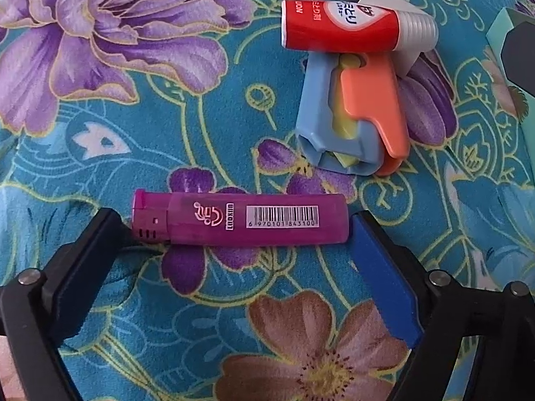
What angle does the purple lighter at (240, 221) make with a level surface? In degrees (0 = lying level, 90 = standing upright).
1 degree.

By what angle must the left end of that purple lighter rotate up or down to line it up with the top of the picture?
Turn it 1 degree up.

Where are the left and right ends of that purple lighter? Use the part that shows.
(132, 218) and (349, 216)

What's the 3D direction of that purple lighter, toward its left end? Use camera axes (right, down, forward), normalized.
x=-0.99, y=0.02, z=-0.14

